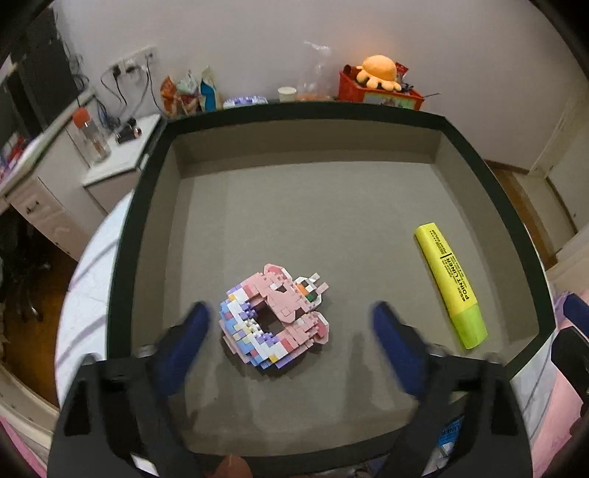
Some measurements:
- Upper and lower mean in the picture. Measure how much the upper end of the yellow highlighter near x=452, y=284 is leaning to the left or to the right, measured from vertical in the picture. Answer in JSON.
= {"direction": "left", "degrees": 22}
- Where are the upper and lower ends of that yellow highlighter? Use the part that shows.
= x=423, y=224 and x=474, y=347
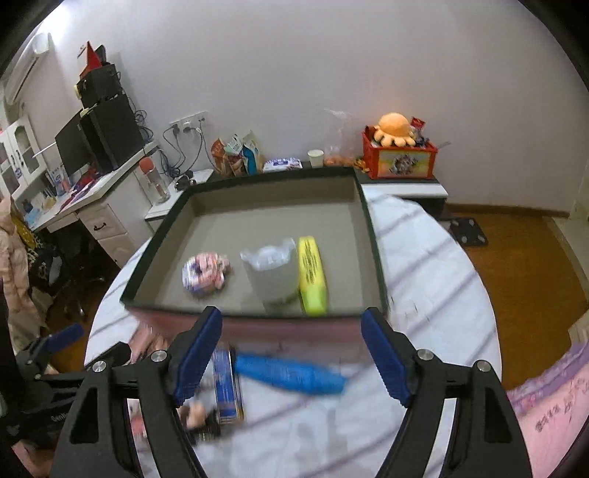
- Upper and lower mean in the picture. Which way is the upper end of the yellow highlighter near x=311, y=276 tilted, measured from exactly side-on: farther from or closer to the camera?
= farther
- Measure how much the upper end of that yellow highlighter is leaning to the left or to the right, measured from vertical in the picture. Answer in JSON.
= {"direction": "left", "degrees": 6}
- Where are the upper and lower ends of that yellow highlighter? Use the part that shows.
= x=307, y=236 and x=315, y=315
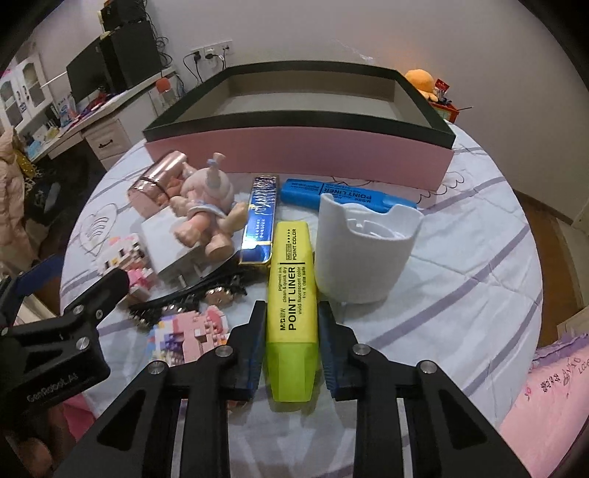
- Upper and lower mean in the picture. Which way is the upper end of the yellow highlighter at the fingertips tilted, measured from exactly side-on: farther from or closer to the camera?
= farther
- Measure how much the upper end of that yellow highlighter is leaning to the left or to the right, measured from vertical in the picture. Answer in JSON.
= {"direction": "right", "degrees": 1}
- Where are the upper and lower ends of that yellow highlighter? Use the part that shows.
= x=294, y=221 and x=289, y=402
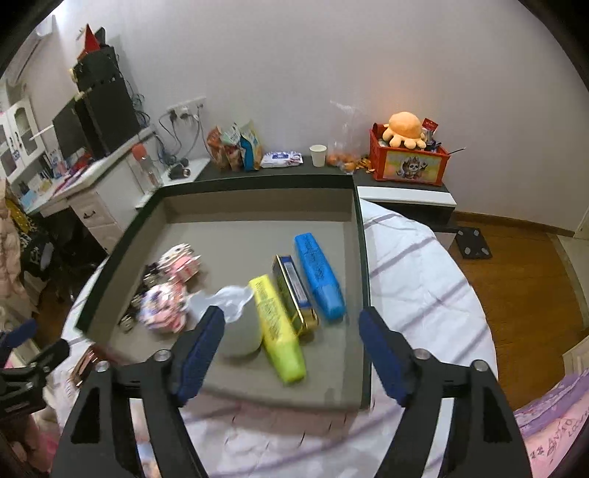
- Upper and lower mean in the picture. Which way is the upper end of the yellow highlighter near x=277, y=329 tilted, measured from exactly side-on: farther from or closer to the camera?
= farther
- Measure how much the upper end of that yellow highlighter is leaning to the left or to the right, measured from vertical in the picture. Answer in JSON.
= {"direction": "left", "degrees": 18}
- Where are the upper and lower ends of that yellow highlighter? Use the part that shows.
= x=260, y=276 and x=295, y=382
